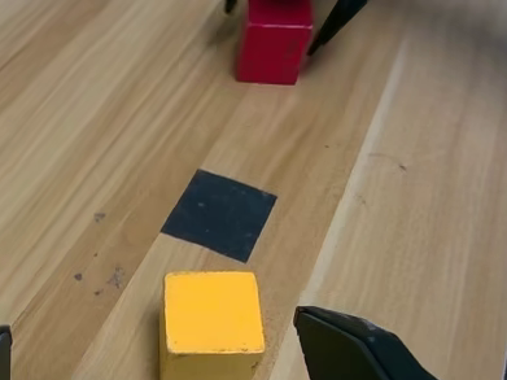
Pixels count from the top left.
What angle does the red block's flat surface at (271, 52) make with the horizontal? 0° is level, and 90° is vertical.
88°.

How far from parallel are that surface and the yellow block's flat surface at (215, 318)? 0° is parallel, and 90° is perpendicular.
88°.

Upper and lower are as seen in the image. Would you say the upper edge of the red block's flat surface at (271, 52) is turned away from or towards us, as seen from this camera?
Towards.

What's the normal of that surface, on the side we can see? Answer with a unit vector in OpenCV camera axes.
(-0.07, 0.72, -0.69)

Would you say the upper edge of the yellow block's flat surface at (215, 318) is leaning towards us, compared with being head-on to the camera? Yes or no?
No.

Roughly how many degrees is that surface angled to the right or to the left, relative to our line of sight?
Right by 11°.

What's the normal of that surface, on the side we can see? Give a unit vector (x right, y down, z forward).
(0.19, -0.70, -0.69)

